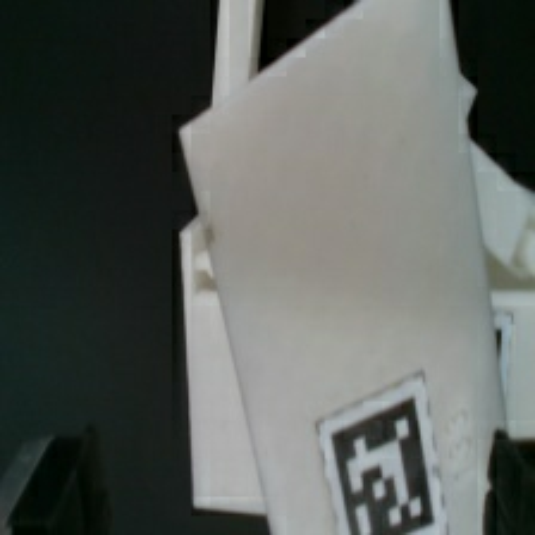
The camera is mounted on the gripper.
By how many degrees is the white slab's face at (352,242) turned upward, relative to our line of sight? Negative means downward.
-15

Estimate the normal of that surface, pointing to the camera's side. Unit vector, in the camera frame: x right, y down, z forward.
[-0.10, 0.30, -0.95]

